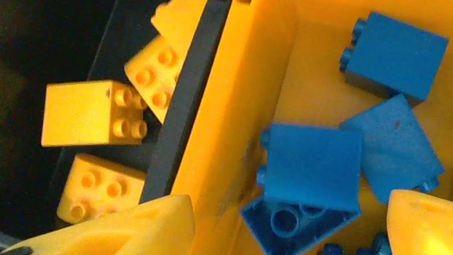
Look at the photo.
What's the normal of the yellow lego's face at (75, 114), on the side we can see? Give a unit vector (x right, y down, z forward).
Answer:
x=-0.29, y=-0.06, z=-0.95
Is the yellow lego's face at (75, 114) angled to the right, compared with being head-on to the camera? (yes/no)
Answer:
No
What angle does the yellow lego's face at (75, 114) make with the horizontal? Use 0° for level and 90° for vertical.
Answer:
2°
